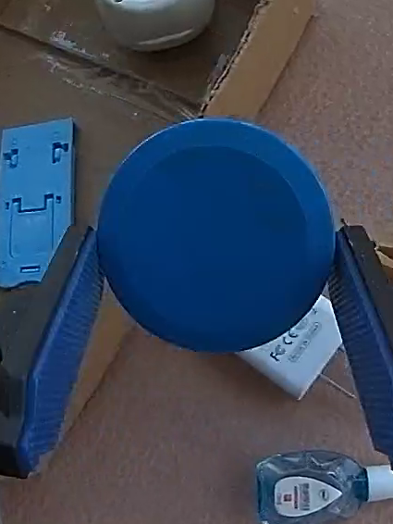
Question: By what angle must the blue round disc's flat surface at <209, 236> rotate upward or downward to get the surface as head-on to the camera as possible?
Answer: Turn it up by 10°

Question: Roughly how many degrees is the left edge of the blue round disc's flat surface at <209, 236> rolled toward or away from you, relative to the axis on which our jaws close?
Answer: Away by 3°

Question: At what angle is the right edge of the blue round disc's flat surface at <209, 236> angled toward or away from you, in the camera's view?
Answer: Toward by 4°

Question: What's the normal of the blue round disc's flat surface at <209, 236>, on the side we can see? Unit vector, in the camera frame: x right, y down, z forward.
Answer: (-0.09, 0.21, -0.97)

